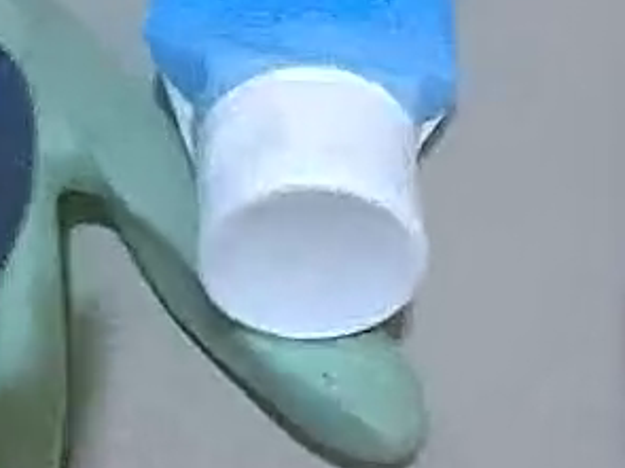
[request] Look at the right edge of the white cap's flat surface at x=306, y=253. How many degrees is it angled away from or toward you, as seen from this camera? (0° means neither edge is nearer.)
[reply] Away by 3 degrees.
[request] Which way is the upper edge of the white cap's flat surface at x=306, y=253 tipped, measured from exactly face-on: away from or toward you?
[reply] Toward.
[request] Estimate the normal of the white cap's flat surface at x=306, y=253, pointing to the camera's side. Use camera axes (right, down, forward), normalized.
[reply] (0.04, 0.63, -0.78)
